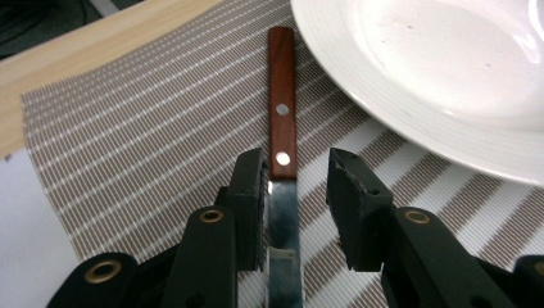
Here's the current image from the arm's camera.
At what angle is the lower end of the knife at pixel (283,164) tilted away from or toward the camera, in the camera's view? 25 degrees toward the camera.
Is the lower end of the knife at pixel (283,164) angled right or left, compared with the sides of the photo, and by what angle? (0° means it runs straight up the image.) 1 degree right.
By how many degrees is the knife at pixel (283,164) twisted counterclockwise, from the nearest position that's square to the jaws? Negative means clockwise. 0
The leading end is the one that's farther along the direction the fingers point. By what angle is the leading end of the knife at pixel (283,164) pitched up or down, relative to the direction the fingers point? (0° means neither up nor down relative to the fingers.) 51 degrees up.
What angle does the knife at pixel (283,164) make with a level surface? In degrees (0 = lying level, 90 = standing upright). 3 degrees.
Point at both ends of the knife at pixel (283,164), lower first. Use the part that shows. (286,307) and (280,27)
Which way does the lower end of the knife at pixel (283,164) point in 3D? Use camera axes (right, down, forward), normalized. (0.00, 0.93, -0.37)
